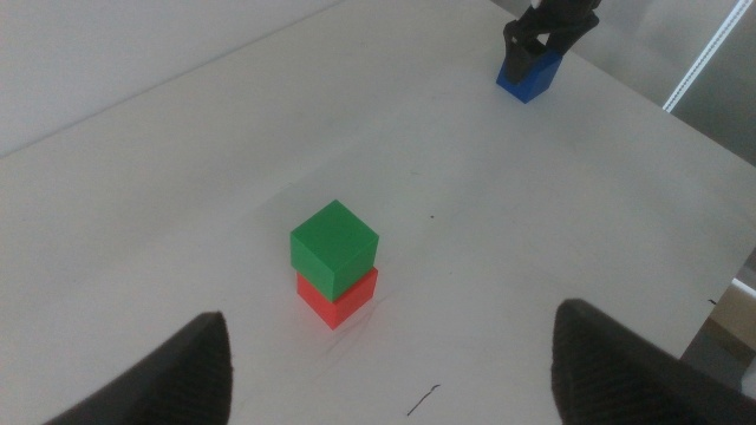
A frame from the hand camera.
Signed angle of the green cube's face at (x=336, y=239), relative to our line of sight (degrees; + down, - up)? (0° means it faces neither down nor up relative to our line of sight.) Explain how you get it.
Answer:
Normal (right, down, forward): [0.15, -0.47, -0.87]
Result: -25
